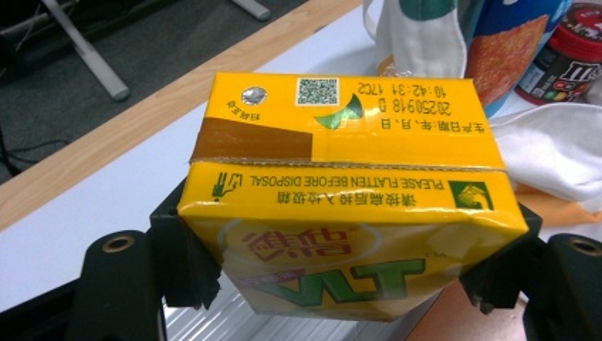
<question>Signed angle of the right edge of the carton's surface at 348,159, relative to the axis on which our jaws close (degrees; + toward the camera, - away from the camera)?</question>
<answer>1</answer>
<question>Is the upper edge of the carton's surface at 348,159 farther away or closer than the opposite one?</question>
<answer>farther away</answer>
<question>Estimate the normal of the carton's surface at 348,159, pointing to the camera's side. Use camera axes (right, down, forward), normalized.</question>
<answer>[-0.01, -0.49, -0.87]</answer>
